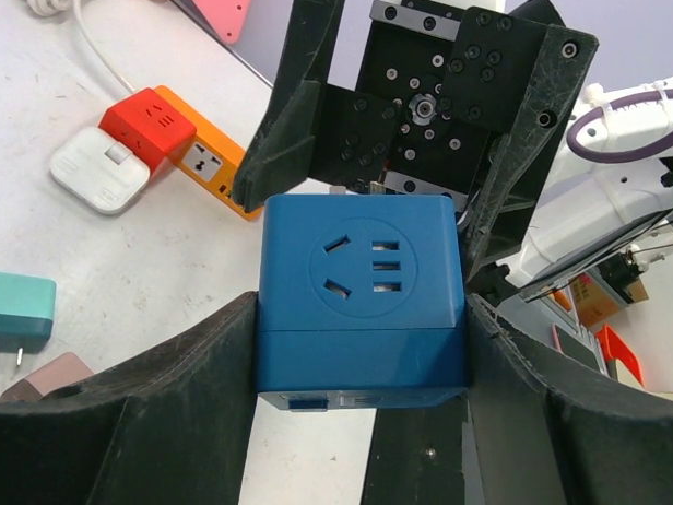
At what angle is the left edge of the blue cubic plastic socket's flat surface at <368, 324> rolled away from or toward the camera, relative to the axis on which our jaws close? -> Toward the camera by 4°.
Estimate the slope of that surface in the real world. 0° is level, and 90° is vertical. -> 46°.
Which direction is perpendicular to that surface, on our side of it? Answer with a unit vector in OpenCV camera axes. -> (-0.02, -0.24, -0.97)
